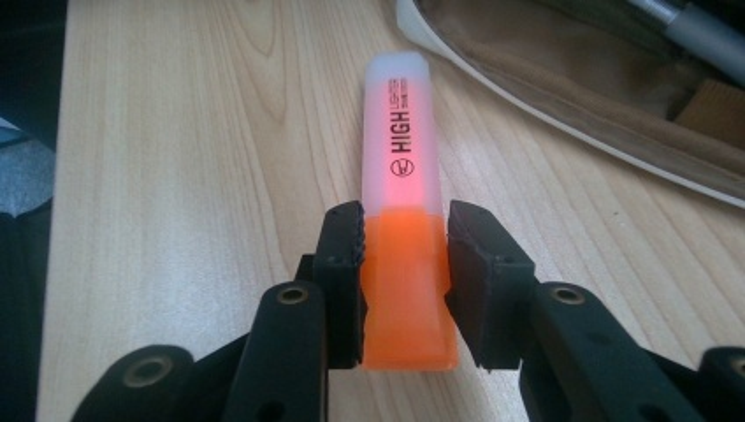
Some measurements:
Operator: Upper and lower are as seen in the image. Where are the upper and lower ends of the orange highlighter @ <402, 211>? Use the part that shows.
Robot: <393, 54> and <411, 370>
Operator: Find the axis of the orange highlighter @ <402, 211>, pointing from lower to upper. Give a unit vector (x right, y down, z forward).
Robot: (0.00, -0.78, 0.63)
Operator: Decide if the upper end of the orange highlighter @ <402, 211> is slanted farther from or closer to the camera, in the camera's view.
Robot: farther from the camera
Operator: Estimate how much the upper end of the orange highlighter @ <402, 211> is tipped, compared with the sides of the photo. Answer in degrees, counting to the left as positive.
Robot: 3
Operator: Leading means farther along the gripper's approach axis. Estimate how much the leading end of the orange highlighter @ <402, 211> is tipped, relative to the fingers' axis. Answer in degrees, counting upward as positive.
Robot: 33
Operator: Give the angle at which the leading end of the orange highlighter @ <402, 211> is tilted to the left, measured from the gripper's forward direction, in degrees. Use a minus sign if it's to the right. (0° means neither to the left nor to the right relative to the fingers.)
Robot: 0
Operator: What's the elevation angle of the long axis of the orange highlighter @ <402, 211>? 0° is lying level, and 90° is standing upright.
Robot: 15°
